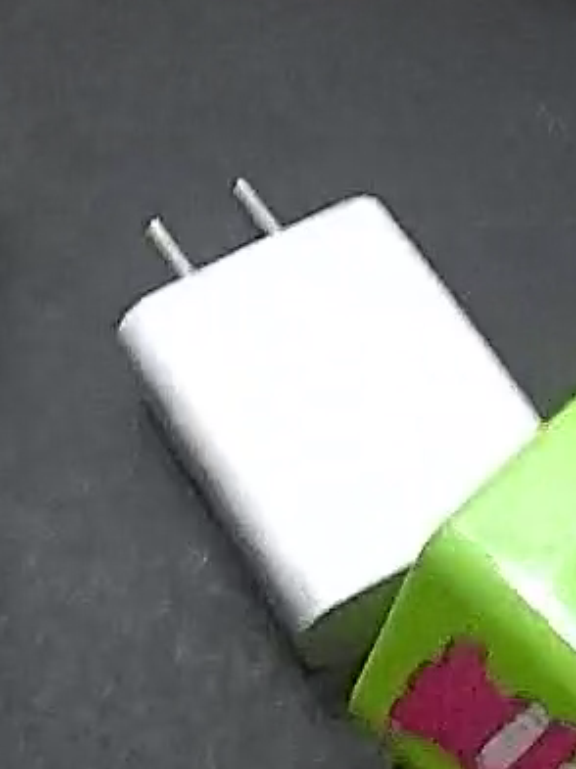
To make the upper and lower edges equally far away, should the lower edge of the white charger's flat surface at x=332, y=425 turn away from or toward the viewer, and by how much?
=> turn it 31 degrees away from the viewer
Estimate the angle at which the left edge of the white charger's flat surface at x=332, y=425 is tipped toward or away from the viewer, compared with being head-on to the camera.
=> 6 degrees toward
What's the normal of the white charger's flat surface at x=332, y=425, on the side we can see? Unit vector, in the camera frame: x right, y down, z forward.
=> [0.06, -0.53, -0.84]
